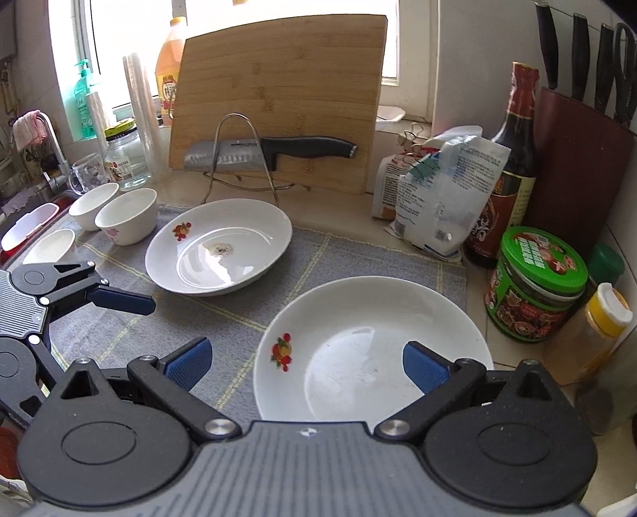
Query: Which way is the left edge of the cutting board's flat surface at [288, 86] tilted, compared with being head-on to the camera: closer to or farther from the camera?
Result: Farther from the camera.
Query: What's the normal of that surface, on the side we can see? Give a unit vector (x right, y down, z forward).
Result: (-0.38, 0.26, -0.89)
